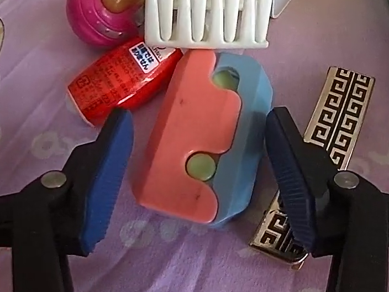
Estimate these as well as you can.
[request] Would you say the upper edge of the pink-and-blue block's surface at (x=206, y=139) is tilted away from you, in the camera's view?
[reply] Yes
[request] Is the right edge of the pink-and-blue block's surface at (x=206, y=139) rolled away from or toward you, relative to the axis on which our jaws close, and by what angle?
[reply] 6° toward
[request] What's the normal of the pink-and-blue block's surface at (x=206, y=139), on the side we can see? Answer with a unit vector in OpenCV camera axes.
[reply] x=-0.10, y=-0.24, z=-0.97
